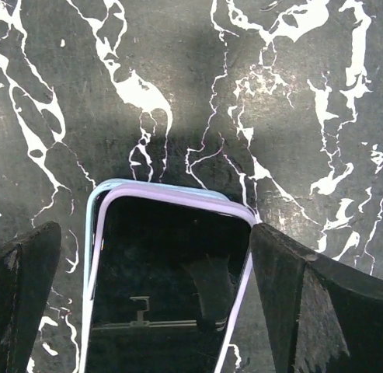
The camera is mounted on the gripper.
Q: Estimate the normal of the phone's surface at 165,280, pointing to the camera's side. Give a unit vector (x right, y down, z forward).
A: x=0.06, y=0.27, z=-0.96
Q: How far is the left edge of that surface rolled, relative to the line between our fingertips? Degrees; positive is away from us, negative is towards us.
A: 1
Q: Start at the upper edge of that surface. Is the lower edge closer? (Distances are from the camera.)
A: nope
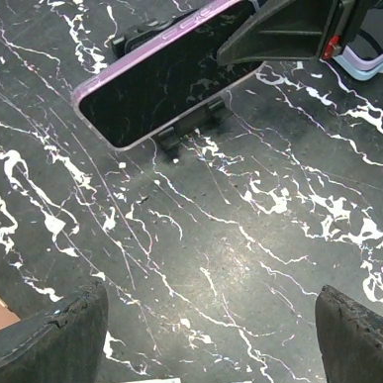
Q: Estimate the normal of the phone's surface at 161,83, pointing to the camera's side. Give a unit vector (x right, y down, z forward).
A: x=0.47, y=0.71, z=-0.53
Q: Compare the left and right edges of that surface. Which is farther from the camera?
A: the right edge
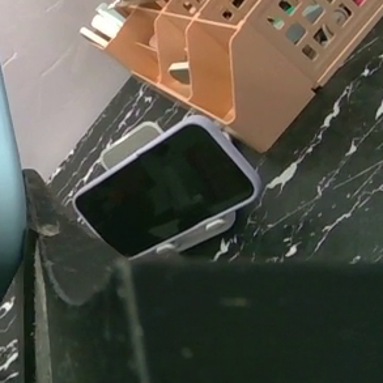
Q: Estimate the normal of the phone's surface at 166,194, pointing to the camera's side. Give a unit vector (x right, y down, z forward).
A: x=-0.26, y=0.52, z=-0.81
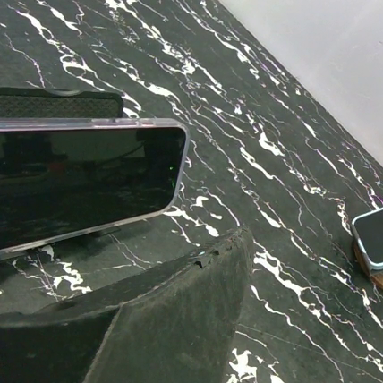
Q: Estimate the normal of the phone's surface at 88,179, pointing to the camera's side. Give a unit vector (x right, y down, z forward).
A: x=0.65, y=0.44, z=-0.62
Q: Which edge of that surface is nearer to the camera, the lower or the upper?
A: the upper edge
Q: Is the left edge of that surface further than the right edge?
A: nope
